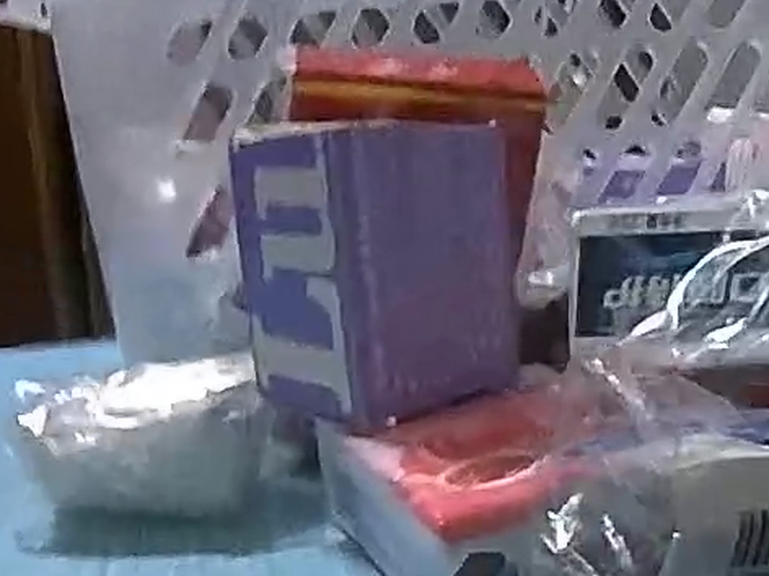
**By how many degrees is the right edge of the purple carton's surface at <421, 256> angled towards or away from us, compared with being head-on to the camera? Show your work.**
Normal (right, down, forward): x=0.48, y=0.09, z=-0.87
Result: away by 30°

